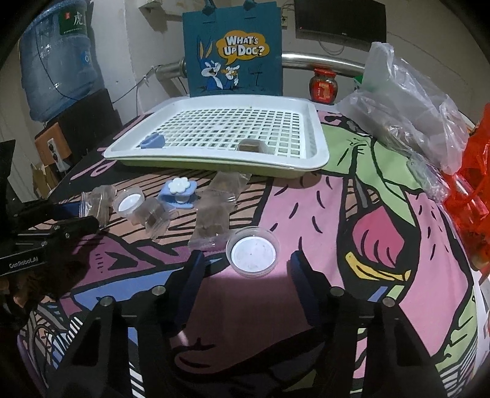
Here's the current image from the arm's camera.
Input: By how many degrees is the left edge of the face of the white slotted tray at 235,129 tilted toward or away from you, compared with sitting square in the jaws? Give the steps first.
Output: Normal (right, down, forward): [-0.05, -0.71, -0.71]
Line between the fingertips: [1.00, 0.00, 0.00]
Result: 3 deg away from me
